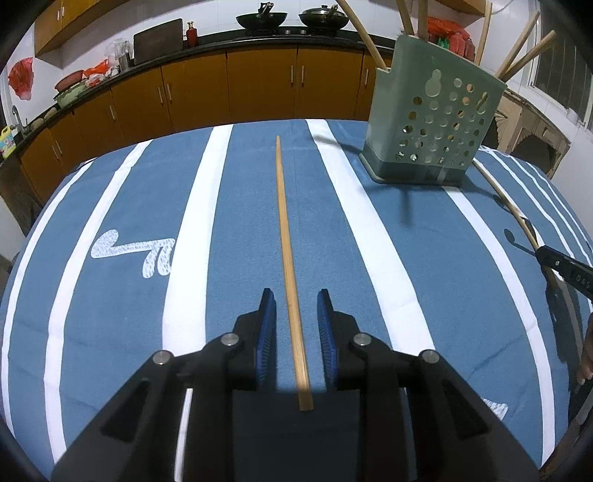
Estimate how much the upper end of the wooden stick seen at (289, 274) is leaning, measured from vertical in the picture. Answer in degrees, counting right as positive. -6
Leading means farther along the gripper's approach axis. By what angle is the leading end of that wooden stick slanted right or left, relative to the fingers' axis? left by 7 degrees
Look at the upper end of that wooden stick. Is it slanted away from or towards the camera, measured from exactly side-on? away from the camera
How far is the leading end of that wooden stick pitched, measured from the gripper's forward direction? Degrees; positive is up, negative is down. 36
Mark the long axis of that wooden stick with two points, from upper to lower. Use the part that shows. (275, 136) and (306, 410)
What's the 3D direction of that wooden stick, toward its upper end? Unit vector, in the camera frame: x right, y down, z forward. (-0.11, -0.77, 0.63)
